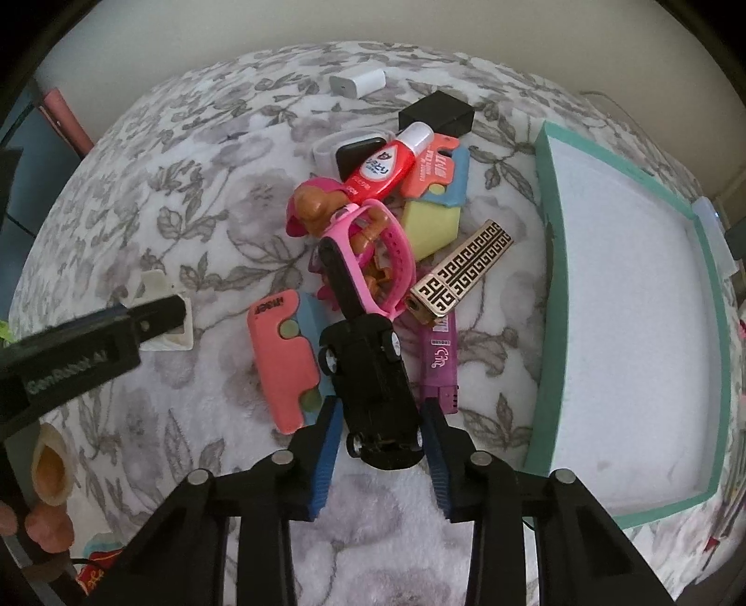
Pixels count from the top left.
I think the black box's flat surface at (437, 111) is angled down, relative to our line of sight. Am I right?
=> no
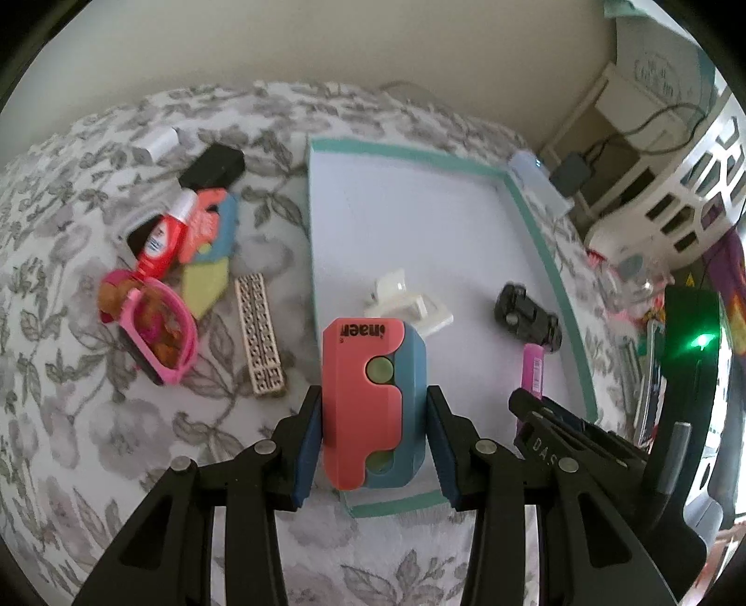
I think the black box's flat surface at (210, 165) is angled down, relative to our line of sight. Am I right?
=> no
